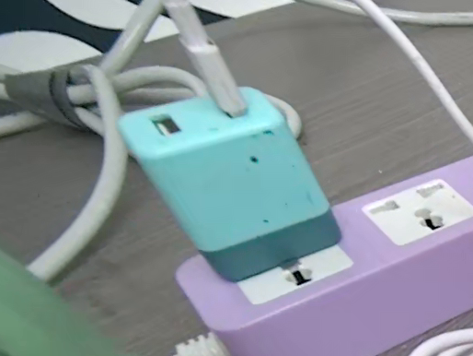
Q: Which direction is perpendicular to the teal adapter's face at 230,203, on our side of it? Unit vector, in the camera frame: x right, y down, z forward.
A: x=0.25, y=0.36, z=-0.90
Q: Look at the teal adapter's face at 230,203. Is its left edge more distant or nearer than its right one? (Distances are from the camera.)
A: Nearer
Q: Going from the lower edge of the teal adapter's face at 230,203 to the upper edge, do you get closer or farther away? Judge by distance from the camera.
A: Closer
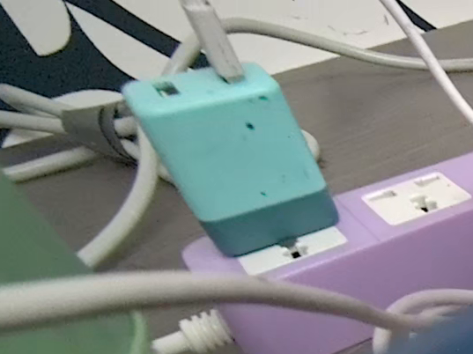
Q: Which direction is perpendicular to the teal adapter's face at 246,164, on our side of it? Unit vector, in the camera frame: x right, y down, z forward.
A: x=0.16, y=0.27, z=-0.95
